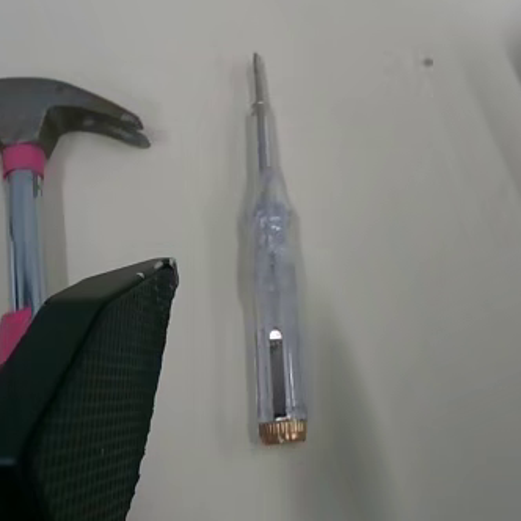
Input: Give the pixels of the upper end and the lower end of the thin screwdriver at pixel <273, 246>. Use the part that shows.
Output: <261, 53> and <284, 443>
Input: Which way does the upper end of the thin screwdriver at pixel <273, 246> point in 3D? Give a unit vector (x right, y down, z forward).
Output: x=-0.05, y=-0.94, z=0.34
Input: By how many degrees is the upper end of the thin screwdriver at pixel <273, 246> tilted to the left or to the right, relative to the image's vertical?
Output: 3° left
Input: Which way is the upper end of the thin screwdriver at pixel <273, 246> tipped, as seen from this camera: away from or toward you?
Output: Away
